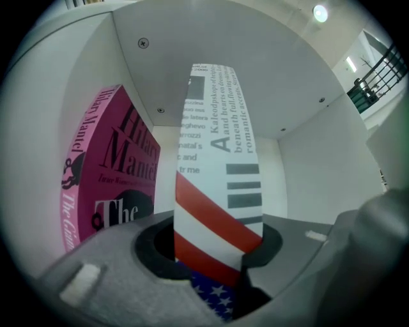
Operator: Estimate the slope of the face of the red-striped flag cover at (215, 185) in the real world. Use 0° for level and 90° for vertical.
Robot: 89 degrees
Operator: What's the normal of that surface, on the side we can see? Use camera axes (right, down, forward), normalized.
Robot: x=0.03, y=-0.26, z=-0.96
